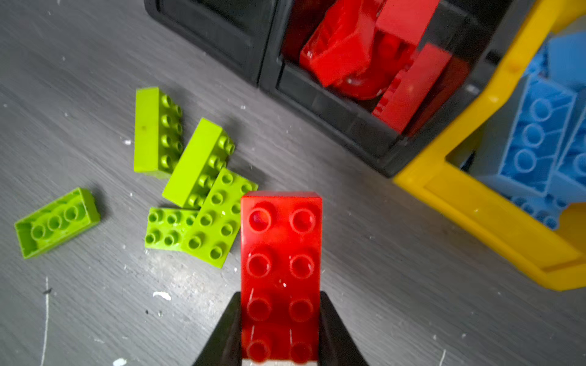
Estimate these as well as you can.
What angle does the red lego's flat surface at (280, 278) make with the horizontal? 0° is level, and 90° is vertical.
9 degrees.
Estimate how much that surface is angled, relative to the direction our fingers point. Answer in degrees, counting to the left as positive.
4
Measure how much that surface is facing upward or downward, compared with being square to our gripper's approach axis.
26 degrees upward.
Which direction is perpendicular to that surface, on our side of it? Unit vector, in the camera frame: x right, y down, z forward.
[0.01, 0.01, -1.00]
